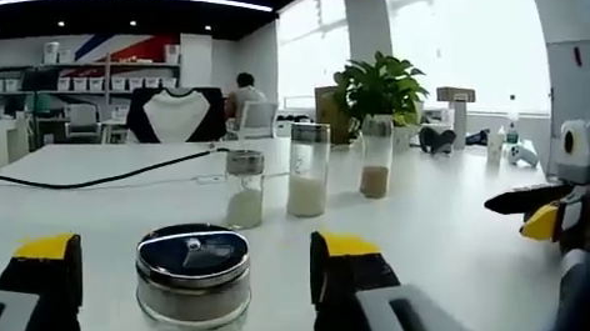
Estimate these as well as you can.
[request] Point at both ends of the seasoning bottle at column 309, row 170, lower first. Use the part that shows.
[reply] column 305, row 217 and column 310, row 123
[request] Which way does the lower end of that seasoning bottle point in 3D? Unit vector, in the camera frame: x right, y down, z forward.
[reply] (-0.03, 0.97, 0.22)
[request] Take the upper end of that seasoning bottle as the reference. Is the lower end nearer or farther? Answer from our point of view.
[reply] Farther
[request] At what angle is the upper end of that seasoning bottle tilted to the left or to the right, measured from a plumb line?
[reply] 1 deg left
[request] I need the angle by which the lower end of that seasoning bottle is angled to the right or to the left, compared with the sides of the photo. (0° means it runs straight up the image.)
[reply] 3 deg left
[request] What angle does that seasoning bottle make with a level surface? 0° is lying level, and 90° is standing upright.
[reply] 88 deg
